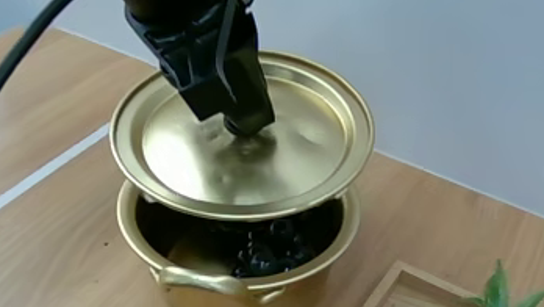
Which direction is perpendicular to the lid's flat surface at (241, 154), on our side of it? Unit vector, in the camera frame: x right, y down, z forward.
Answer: [0.03, -0.74, -0.67]
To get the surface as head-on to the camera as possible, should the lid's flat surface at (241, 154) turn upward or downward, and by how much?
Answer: Turn it down by 48°.
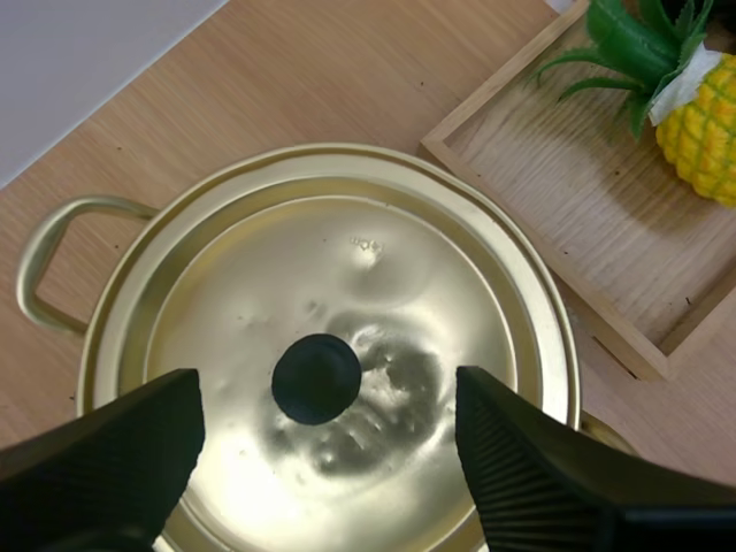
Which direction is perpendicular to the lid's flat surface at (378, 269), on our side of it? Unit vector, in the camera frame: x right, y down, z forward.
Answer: [-0.01, -0.20, -0.98]
